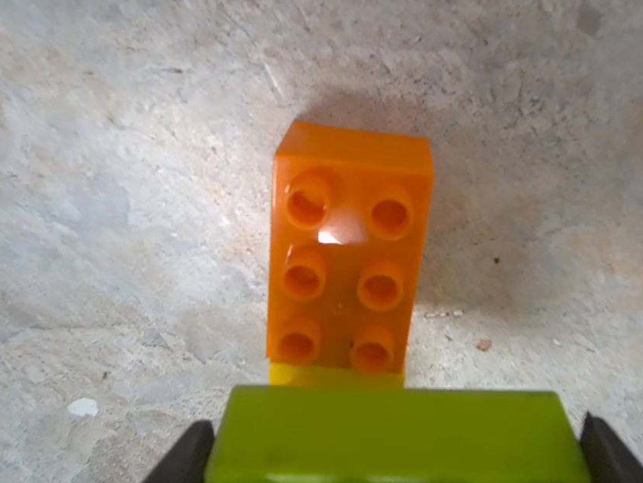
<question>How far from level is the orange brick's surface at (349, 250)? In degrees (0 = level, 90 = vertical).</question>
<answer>2 deg</answer>
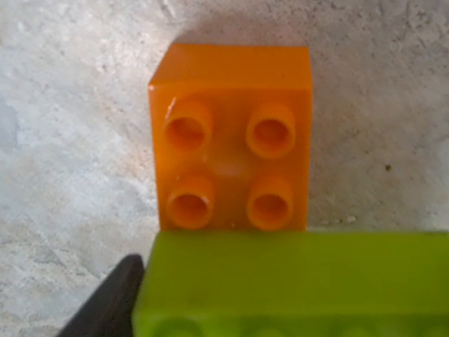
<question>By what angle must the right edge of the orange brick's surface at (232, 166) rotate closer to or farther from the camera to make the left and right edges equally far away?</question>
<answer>turn it 7 deg farther from the camera</answer>
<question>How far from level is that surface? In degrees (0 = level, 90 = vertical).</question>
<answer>9 deg</answer>
